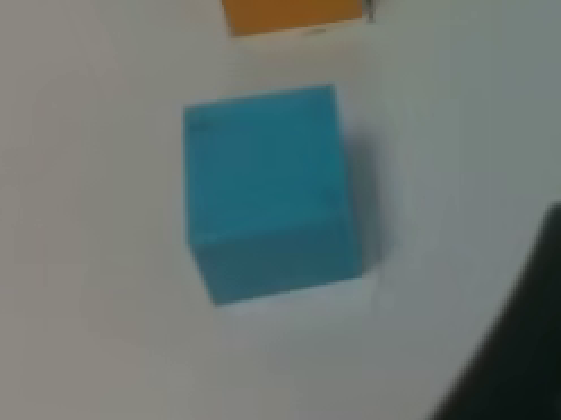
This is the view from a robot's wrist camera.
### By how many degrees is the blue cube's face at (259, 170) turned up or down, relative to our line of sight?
29 degrees up

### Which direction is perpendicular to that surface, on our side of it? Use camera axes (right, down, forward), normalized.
[-0.10, -0.46, -0.88]

